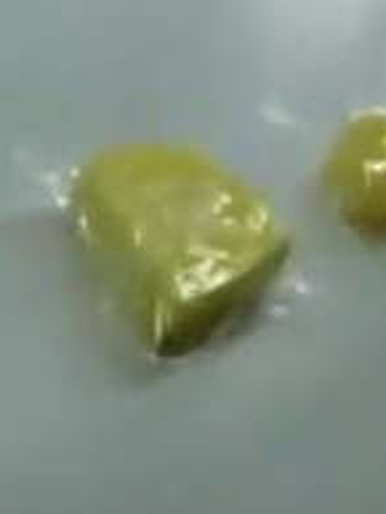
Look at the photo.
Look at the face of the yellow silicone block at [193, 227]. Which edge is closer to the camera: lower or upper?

the lower edge

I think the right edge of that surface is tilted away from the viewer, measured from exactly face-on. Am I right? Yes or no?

yes

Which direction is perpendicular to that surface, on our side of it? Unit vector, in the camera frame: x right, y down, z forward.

x=0.32, y=-0.58, z=-0.75

